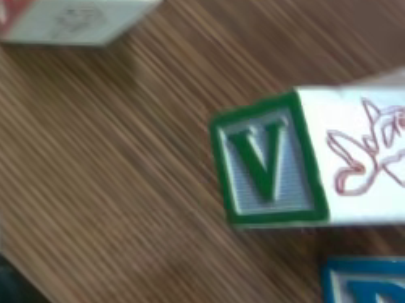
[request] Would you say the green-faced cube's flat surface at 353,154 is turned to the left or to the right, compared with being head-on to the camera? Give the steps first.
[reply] Normal (right, down, forward): (0.58, -0.18, -0.80)
Result: To the right.
